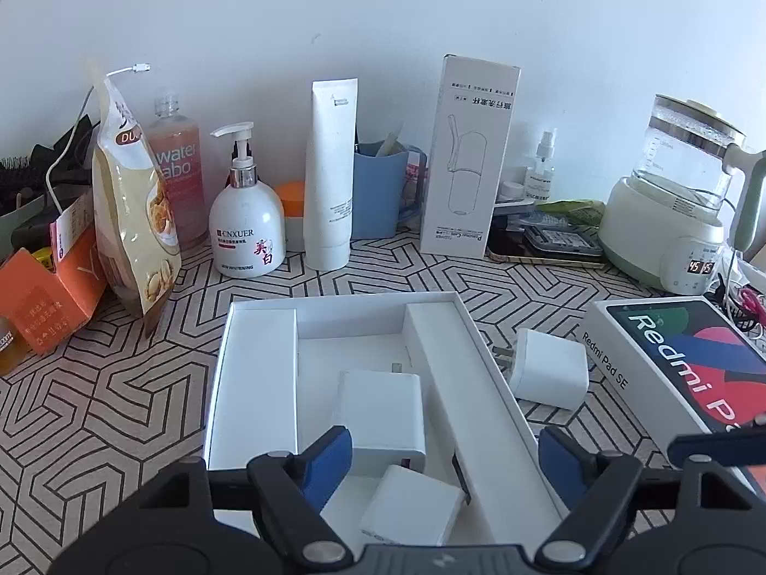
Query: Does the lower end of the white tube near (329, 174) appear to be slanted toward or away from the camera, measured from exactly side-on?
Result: away from the camera
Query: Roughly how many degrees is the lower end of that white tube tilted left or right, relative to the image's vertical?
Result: left by 4°
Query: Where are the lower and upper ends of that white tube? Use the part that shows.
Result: (326, 271) and (338, 78)
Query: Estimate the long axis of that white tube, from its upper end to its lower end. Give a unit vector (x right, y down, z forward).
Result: (-0.07, 0.88, 0.48)
